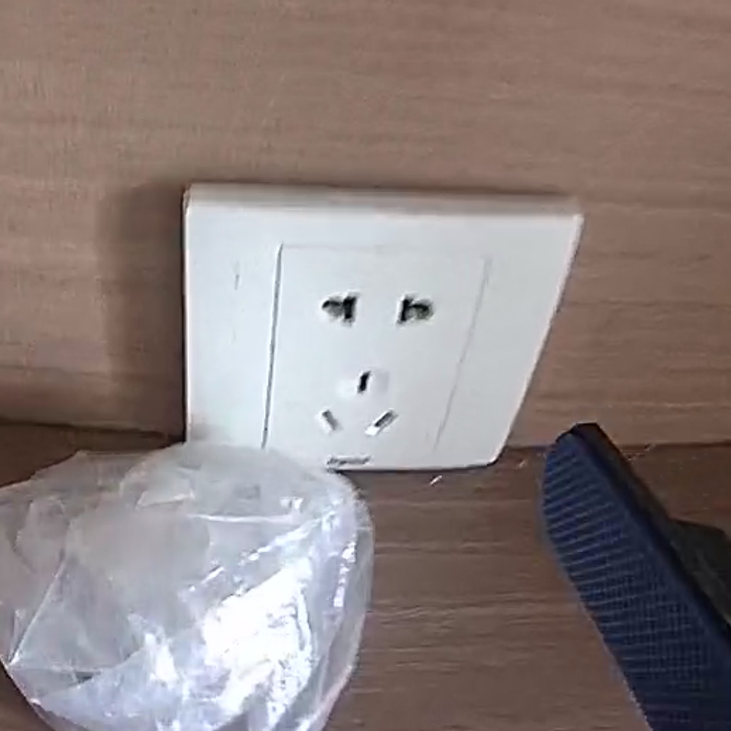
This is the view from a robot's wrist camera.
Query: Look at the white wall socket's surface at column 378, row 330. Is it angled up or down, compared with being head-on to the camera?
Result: Down
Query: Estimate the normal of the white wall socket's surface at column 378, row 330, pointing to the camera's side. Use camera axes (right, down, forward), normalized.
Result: (0.08, 0.70, -0.71)
